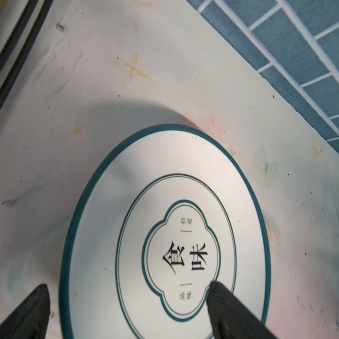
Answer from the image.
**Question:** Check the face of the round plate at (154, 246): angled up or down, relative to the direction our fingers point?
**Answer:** Up.

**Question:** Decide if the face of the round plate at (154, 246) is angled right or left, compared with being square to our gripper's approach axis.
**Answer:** Right.

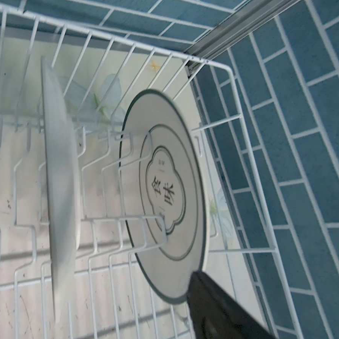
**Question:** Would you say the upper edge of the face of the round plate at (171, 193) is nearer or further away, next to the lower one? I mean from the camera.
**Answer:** Nearer.

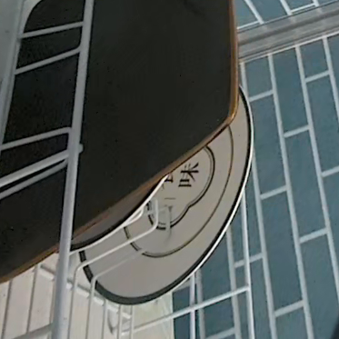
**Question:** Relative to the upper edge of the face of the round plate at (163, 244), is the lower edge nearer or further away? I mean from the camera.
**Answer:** Nearer.

